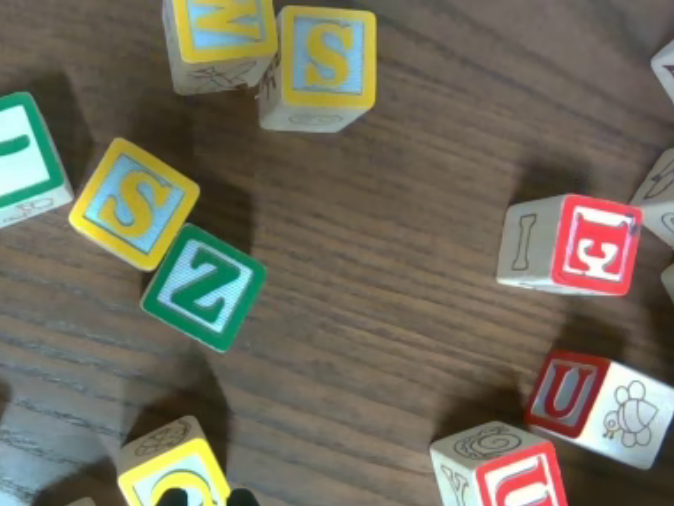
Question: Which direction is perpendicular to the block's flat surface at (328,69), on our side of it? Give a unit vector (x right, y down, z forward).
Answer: (0.33, -0.04, -0.94)

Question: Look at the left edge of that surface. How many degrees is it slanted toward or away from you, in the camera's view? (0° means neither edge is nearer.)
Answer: toward by 19°

